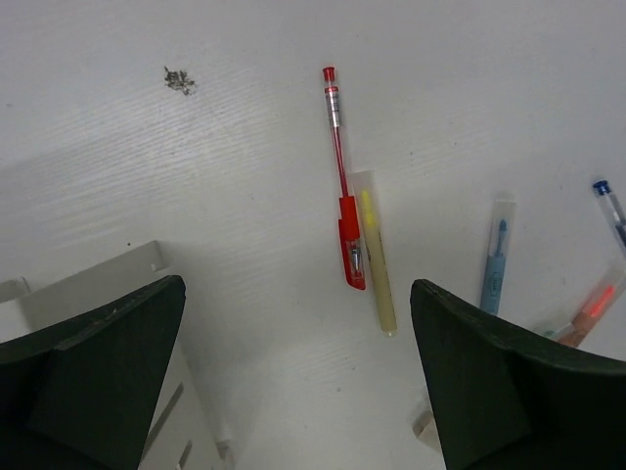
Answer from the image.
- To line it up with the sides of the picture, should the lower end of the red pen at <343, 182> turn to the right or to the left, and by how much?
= turn it 8° to the left
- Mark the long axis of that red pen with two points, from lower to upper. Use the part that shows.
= <357, 290> and <327, 67>
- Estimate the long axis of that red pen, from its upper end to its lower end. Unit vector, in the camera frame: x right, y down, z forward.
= (0.14, 0.98, 0.13)
